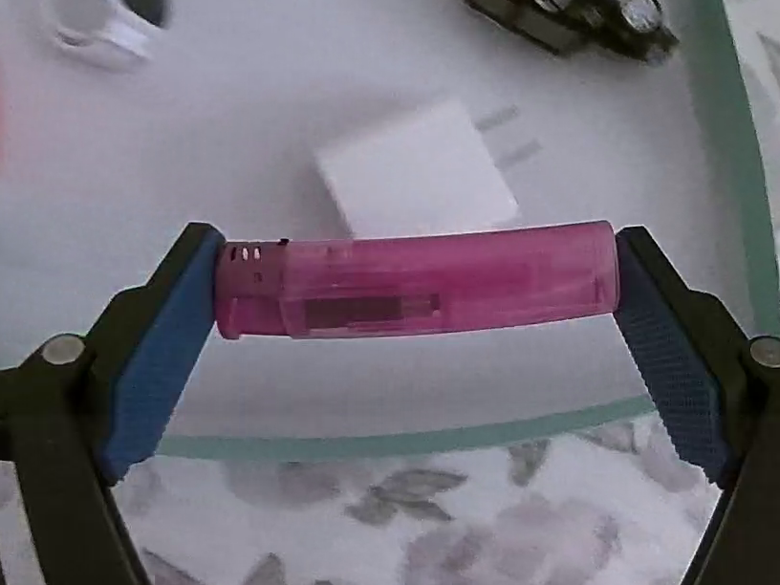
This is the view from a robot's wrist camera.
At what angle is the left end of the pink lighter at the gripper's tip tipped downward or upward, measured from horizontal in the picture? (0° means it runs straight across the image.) 4° down
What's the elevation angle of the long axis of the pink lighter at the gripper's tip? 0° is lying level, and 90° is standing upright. 2°
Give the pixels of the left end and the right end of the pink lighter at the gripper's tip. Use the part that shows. (215, 291) and (617, 265)
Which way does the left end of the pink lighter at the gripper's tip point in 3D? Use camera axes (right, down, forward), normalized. x=-1.00, y=0.06, z=0.03
